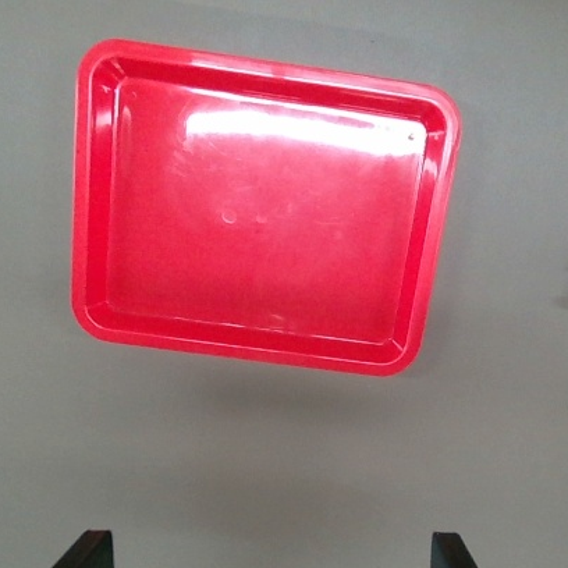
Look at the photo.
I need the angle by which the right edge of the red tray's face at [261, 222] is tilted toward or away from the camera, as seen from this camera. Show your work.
Normal (right, down, forward): [-0.03, 0.16, -0.99]
Result: 4° toward the camera
